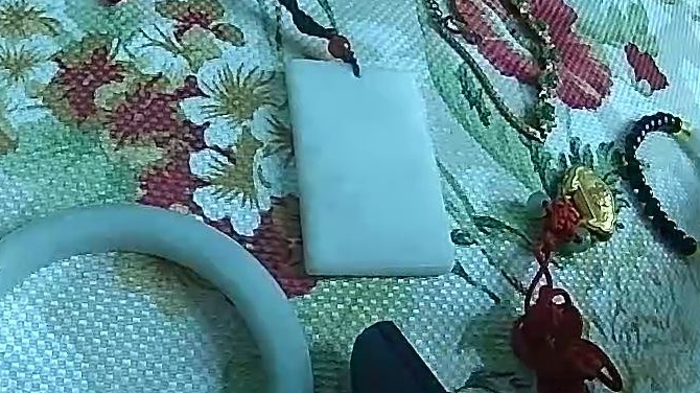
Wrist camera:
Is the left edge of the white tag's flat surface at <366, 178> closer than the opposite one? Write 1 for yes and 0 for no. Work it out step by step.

Normal (right, down, forward): x=0.36, y=-0.45, z=-0.82
Result: 1

